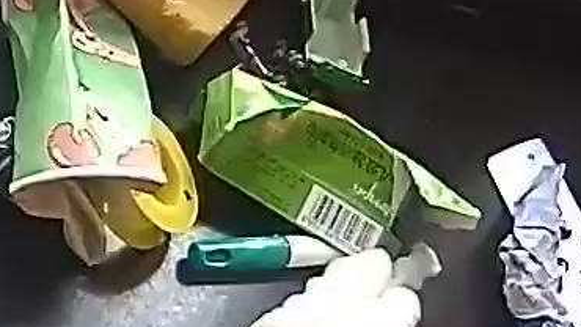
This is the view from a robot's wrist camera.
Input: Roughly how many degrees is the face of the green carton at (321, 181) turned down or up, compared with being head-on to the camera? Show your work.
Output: Normal (right, down, forward): x=0.29, y=0.10, z=-0.95
Result: down by 7°
